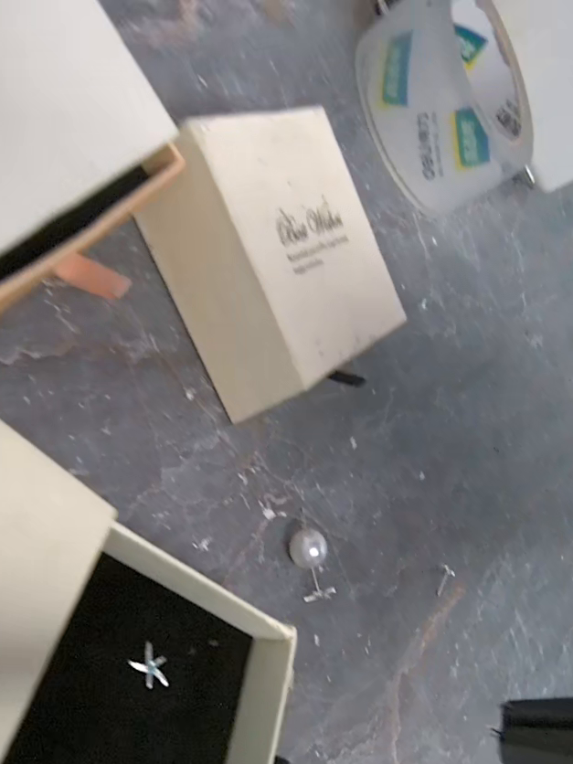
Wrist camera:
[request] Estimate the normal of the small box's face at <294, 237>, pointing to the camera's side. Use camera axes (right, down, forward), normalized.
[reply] (0.72, -0.32, -0.61)
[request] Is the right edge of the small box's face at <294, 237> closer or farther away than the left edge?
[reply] Farther away
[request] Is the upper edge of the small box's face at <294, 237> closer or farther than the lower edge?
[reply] Farther
